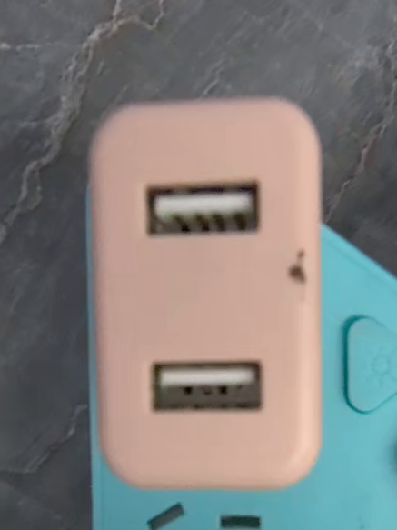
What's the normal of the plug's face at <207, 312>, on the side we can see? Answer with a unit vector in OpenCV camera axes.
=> x=-0.10, y=-0.16, z=-0.98
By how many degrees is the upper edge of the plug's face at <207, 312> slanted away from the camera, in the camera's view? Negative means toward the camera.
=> 5
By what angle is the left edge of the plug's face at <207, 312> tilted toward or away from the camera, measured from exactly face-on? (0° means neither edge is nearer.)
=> Away by 5°
